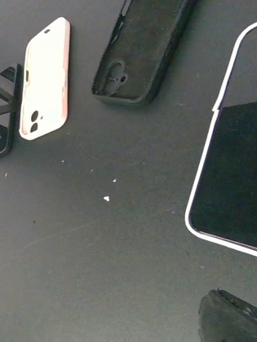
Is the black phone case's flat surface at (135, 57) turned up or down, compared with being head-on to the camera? Up.
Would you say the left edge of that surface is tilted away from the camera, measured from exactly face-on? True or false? True.
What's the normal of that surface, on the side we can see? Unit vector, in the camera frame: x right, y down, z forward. (-0.58, -0.26, -0.77)
